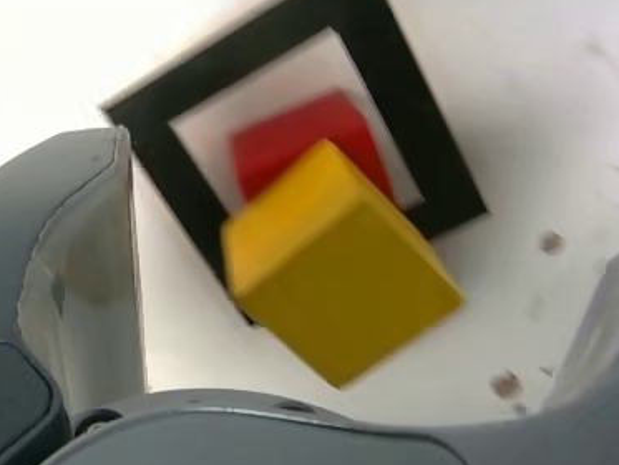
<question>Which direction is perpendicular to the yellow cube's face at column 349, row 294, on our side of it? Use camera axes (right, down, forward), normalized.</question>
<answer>x=0.19, y=0.41, z=-0.89</answer>
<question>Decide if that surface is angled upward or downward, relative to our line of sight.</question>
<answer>down</answer>
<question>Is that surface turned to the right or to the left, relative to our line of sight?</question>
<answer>right</answer>
